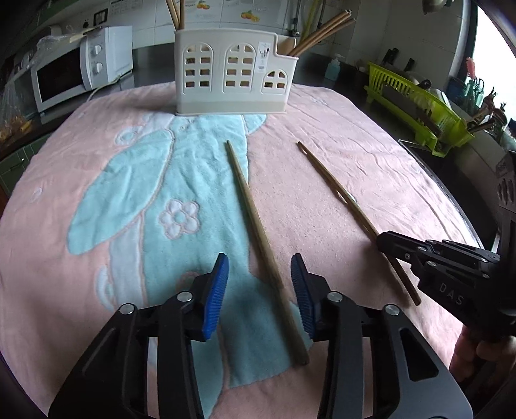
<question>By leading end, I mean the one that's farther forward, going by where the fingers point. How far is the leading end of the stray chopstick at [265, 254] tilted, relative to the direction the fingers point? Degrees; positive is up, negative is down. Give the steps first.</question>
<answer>Ends: upper [228, 140]; lower [305, 364]
Axis, lower to upper (right, down, forward): [-0.28, -0.77, 0.57]
Fingers: [0.00, -0.27, 0.96]
Result: 38</answer>
